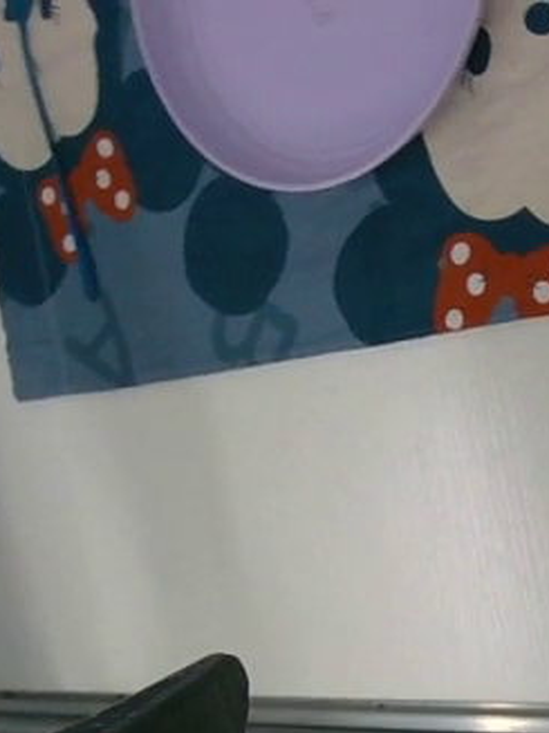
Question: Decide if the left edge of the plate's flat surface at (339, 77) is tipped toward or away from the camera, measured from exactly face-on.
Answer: away from the camera

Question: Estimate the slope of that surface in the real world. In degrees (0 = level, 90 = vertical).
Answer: 0°

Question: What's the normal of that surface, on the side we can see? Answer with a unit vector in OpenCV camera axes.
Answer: x=-0.65, y=0.05, z=-0.75

